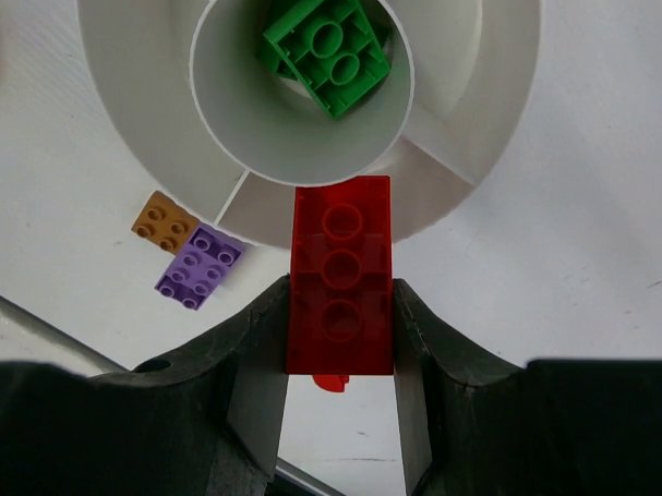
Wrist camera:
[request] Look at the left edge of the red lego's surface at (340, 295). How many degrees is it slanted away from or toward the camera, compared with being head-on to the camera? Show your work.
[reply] Normal (right, down, forward): [-0.13, -0.30, -0.95]
Result: Away from the camera by 6 degrees.
